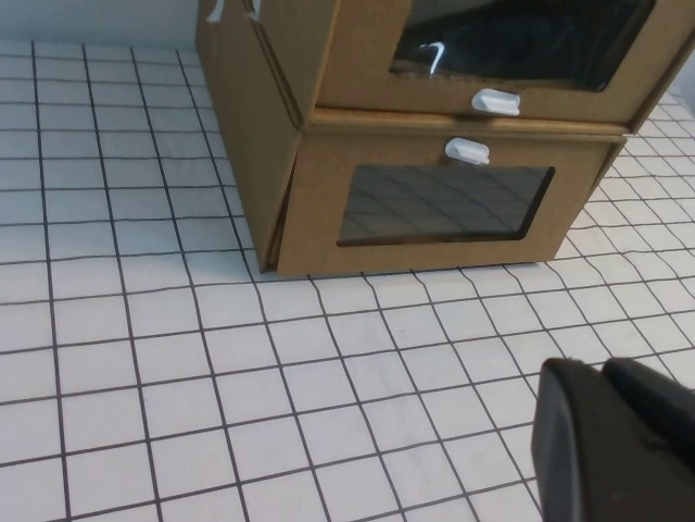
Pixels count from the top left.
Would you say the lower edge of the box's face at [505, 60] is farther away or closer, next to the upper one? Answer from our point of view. farther away
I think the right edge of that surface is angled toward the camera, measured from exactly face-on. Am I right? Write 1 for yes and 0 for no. 0
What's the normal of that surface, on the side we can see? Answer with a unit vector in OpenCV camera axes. [0.33, 0.67, -0.67]
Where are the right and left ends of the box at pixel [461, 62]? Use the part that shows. [689, 70] and [255, 54]
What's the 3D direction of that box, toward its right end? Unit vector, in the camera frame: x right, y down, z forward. [0.93, -0.08, 0.37]
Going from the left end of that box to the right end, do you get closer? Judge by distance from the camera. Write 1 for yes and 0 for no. 0
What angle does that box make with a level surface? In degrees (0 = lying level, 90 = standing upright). 2°
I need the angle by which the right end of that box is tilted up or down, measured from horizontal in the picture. 2° down
